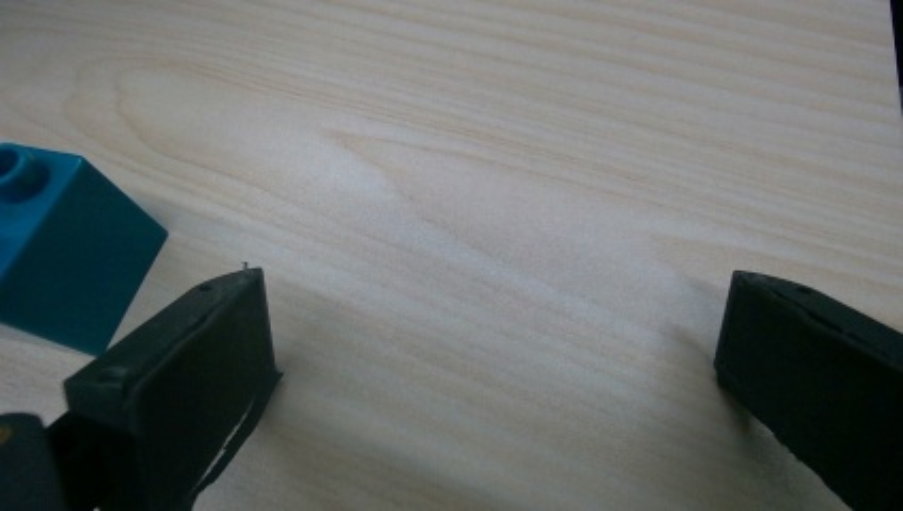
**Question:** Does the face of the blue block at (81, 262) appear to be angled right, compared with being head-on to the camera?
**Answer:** yes

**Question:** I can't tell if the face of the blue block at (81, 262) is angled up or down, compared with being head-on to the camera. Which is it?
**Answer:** down

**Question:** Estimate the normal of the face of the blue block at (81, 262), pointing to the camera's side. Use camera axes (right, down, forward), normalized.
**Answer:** [0.98, 0.19, -0.07]

